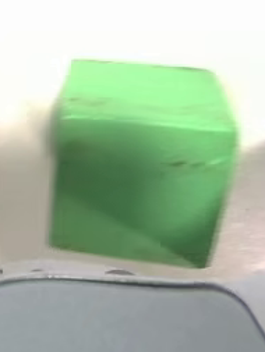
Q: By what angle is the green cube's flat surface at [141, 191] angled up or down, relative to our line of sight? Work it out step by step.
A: Normal (right, down, forward): [0.03, 0.51, -0.86]
Result: 32 degrees down
